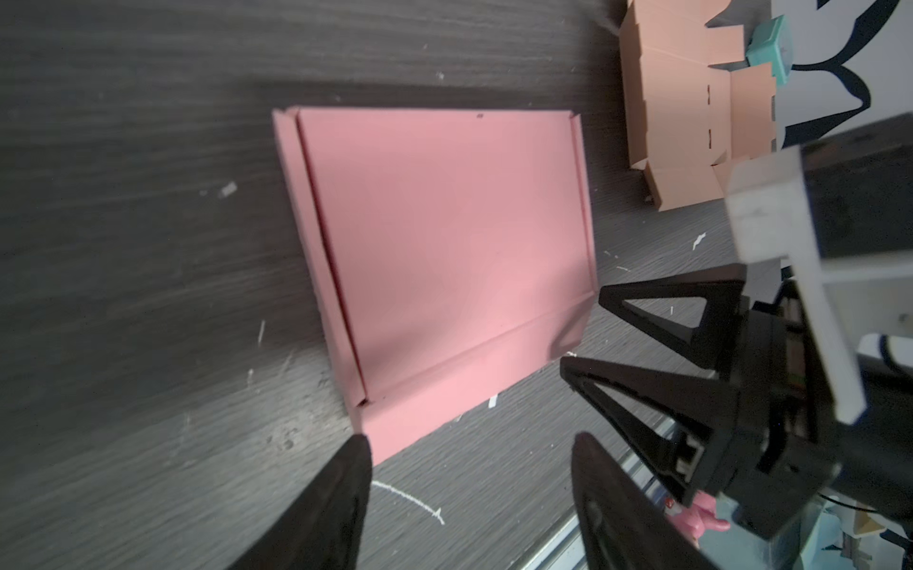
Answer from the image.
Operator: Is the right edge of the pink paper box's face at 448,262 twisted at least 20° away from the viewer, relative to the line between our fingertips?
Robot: yes
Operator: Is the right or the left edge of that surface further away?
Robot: right
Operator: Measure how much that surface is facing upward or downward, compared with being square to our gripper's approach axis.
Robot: up by 24°
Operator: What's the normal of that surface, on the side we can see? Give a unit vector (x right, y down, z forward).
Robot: (0.52, 0.07, -0.85)
